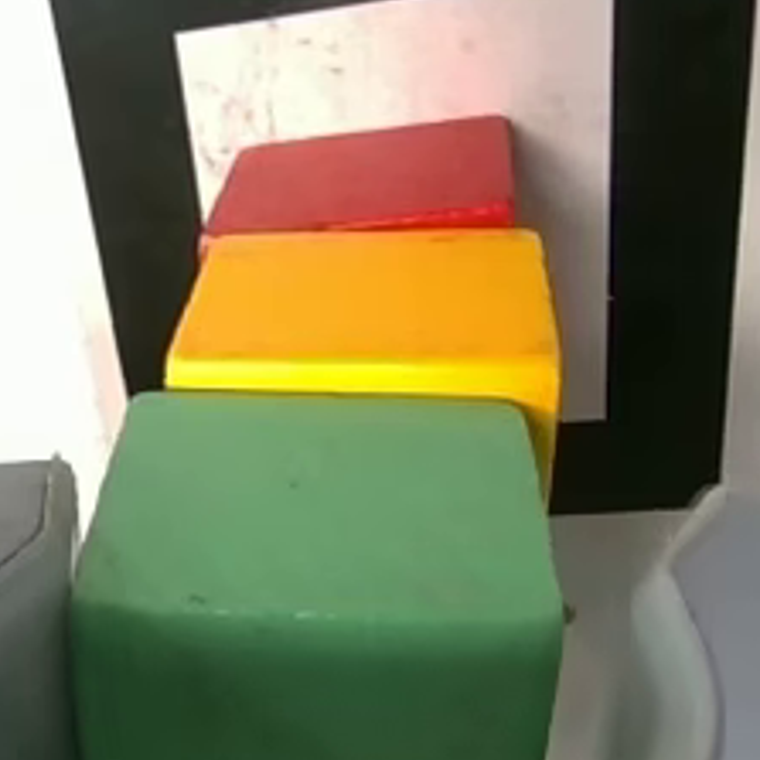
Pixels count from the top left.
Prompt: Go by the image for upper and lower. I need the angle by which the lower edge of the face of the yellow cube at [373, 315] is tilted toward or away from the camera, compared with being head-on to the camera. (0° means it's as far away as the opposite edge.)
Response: 65° toward the camera

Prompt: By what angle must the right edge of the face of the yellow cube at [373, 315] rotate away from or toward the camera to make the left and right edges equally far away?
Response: turn it 2° away from the camera

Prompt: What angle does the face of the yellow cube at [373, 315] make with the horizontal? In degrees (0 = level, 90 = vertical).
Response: 89°

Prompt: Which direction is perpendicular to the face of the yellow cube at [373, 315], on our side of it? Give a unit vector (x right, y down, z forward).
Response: (-0.01, -0.89, -0.46)

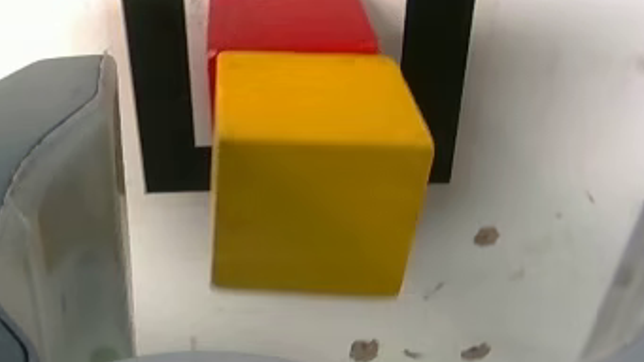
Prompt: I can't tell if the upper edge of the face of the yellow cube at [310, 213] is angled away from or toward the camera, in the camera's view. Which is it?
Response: toward the camera

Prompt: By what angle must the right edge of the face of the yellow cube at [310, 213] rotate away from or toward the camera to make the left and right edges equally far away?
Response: turn it 6° toward the camera

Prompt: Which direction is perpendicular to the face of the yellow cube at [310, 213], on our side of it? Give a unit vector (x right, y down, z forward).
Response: (0.10, 0.54, -0.83)

